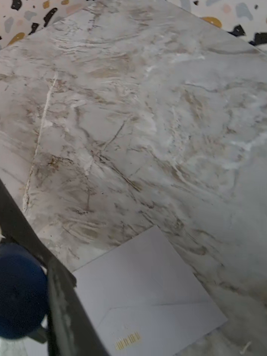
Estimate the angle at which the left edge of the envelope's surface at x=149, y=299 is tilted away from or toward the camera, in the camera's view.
13 deg toward
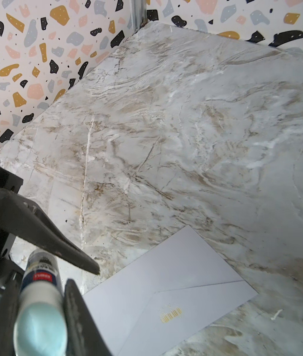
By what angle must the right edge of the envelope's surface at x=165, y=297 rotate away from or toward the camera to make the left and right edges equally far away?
turn it 3 deg toward the camera
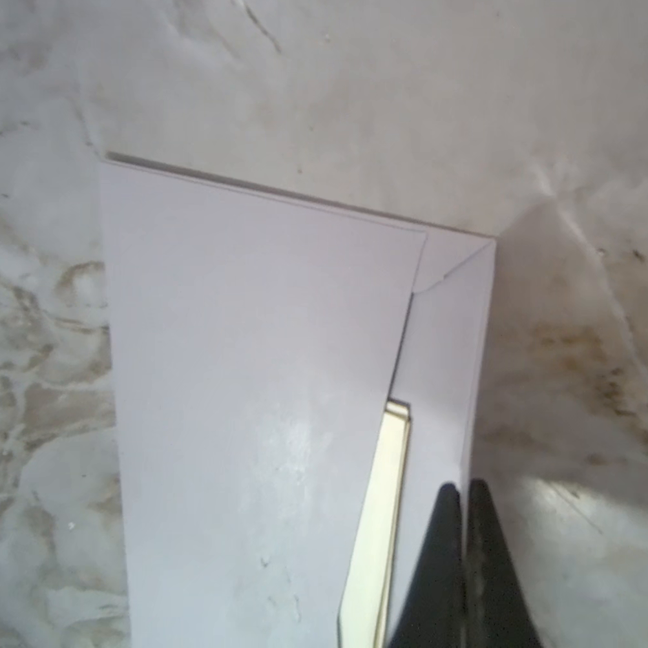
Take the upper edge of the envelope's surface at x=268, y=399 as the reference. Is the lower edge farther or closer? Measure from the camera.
farther
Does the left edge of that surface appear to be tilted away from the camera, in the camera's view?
yes
